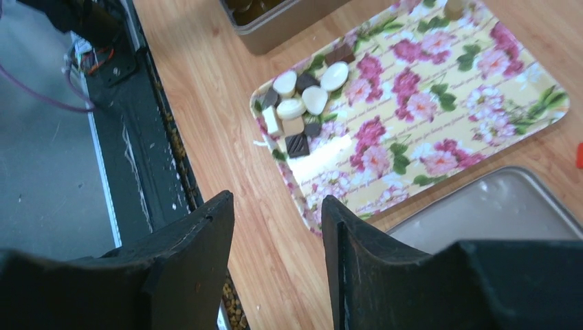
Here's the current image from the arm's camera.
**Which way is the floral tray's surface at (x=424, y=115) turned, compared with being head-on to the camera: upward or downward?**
Up.

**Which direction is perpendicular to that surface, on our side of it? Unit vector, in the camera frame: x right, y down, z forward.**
(-0.27, -0.21, -0.94)

